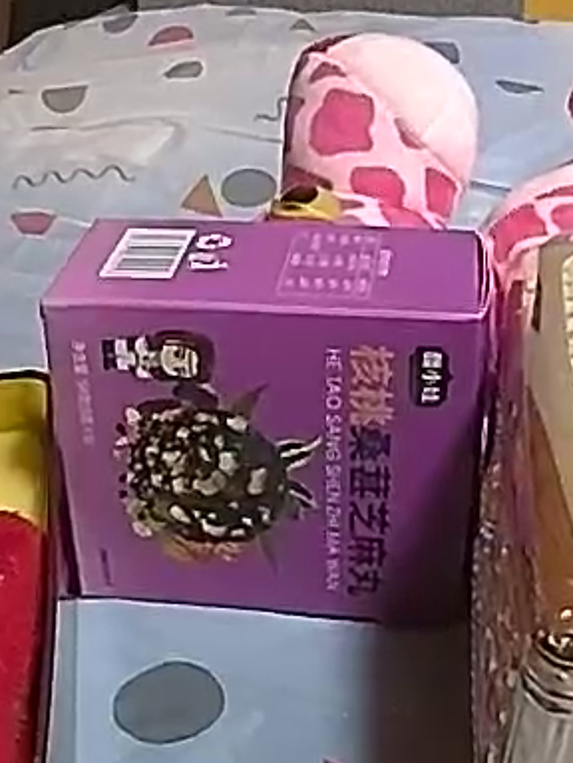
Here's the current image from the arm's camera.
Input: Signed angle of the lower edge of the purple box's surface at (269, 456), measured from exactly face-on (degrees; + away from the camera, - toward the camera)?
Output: 32
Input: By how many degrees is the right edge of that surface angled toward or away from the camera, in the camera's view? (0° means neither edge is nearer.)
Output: Toward by 10 degrees.
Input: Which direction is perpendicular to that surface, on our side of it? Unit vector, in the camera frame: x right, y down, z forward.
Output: x=-0.14, y=0.48, z=-0.87
